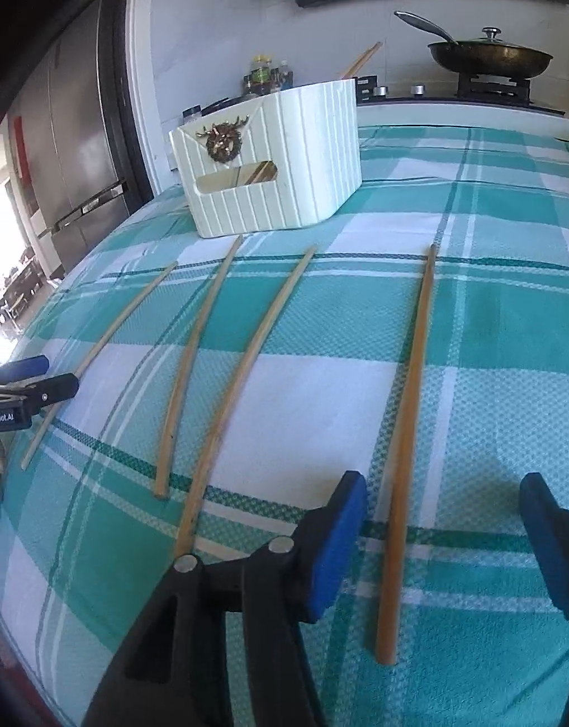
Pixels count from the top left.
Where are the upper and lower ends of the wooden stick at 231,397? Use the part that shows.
314,246 and 178,559
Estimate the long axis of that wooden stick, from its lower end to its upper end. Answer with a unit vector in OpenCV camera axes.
(0.32, -0.75, 0.58)
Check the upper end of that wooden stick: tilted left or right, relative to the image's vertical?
Right
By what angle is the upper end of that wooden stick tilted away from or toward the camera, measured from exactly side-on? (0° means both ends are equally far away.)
34° away
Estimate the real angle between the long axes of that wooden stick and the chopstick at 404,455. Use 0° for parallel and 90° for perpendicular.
0°
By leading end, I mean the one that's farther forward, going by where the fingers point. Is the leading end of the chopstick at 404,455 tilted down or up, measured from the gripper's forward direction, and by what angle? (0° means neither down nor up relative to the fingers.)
37° up
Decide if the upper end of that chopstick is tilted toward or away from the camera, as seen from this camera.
Away
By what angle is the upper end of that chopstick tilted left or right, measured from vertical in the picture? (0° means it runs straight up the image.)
6° right
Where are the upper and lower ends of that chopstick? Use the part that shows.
432,244 and 384,665
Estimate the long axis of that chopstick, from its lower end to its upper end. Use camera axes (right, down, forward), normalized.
(0.33, -0.75, 0.58)
